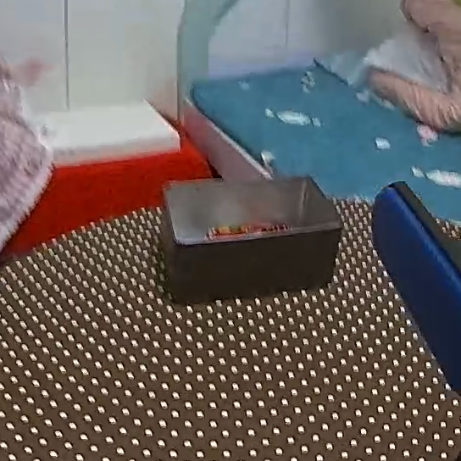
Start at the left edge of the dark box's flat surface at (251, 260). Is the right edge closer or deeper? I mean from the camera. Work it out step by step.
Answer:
Normal (right, down, forward): x=0.22, y=0.55, z=-0.80
Result: Deeper.
